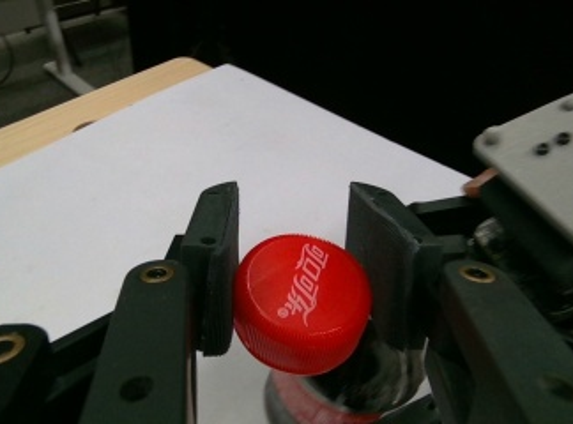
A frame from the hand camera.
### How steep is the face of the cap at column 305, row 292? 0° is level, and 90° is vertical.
3°

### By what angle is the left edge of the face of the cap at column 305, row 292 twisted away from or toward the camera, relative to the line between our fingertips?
toward the camera by 5°

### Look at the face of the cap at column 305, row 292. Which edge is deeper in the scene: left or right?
the right edge

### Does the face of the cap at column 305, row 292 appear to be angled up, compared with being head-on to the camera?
yes

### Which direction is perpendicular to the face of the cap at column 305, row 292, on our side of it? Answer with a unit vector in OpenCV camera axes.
(0.13, -0.64, -0.75)

